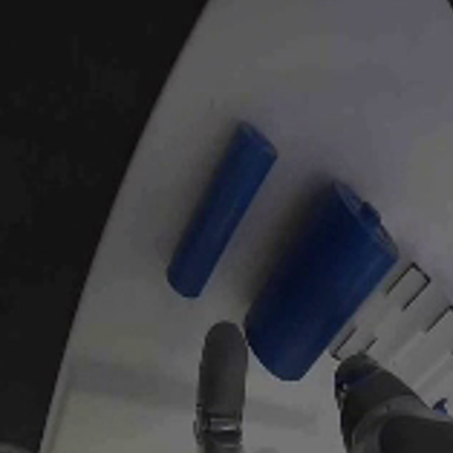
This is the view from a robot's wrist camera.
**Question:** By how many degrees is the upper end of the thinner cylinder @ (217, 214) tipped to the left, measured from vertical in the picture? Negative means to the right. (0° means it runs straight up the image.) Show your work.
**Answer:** Ends: upper (260, 134); lower (178, 294)
Result: -27

